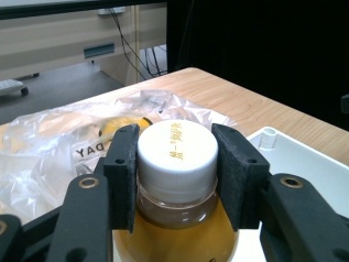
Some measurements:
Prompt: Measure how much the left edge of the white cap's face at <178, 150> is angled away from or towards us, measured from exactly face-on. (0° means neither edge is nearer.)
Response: 6 degrees towards us

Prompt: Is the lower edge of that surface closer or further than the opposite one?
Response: closer

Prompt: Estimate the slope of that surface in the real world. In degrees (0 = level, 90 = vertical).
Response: 1 degree

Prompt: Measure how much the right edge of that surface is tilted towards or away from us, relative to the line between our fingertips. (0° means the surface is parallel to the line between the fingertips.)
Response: 0 degrees

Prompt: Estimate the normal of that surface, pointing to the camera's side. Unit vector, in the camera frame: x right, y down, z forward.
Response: [0.06, -0.80, -0.60]

